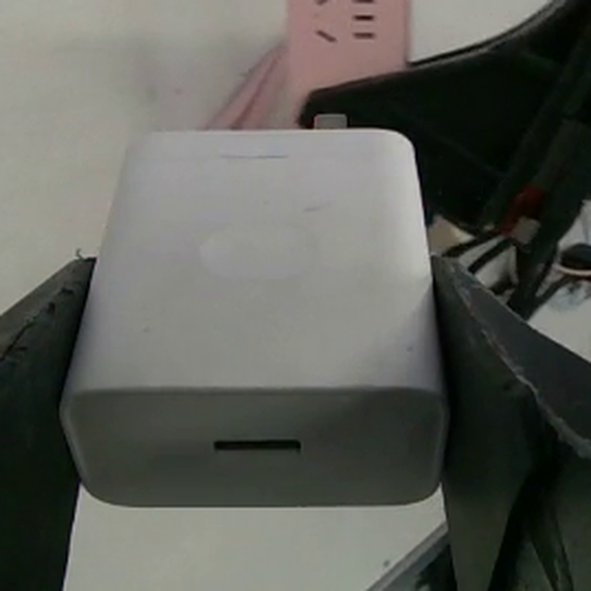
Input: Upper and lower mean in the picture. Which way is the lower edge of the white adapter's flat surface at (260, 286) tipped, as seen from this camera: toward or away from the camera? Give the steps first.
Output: Normal (right, down, forward): x=-0.02, y=-0.65, z=-0.76
Result: Toward
